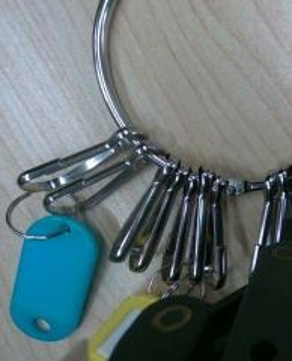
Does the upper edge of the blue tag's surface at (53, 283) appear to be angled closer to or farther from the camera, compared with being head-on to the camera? Closer
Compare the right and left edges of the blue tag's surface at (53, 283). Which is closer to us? Right
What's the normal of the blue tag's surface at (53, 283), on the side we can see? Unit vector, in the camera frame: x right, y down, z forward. [-0.40, 0.17, -0.90]
